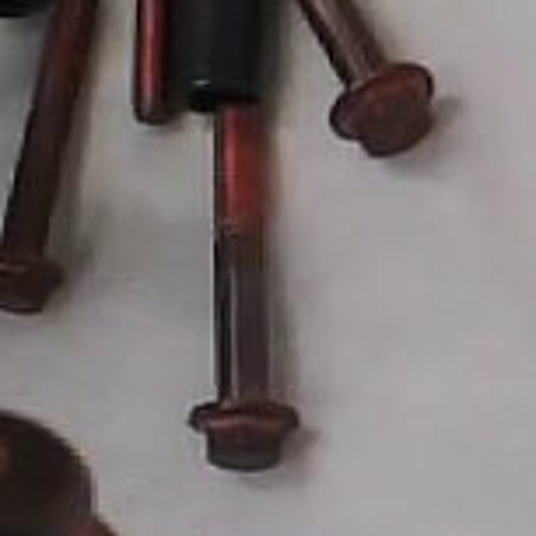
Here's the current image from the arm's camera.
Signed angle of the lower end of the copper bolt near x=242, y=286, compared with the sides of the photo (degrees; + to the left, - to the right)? -1
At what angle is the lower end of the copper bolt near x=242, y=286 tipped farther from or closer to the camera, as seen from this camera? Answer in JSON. {"direction": "closer", "degrees": 23}
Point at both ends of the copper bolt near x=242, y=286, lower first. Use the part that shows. x=246, y=471 and x=239, y=103
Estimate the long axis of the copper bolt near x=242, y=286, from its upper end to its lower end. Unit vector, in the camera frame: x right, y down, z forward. [0.02, 0.92, -0.39]
